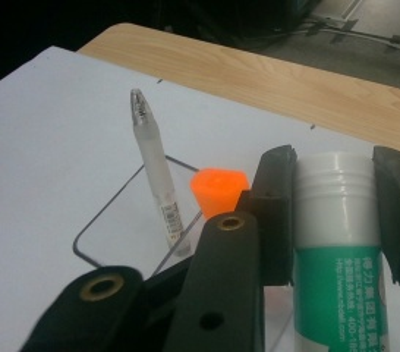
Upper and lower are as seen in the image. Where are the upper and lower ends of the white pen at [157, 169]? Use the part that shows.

[133, 90] and [179, 244]

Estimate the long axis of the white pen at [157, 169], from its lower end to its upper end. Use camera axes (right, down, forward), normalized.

[-0.19, -0.88, -0.43]

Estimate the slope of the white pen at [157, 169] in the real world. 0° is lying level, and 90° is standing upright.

66 deg

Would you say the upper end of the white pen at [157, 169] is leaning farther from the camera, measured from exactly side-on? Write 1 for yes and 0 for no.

0

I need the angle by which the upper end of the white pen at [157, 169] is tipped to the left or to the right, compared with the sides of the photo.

to the left by 16 deg

